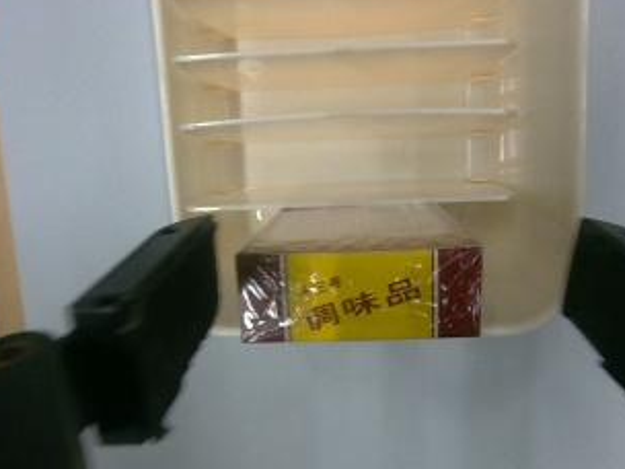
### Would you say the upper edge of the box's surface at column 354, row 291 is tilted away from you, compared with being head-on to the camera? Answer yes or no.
No.

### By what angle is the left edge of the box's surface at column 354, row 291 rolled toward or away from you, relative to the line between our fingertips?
0°.

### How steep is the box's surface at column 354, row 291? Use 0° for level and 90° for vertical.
3°.

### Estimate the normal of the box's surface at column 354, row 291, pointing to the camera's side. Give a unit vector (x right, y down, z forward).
x=-0.07, y=0.21, z=-0.98

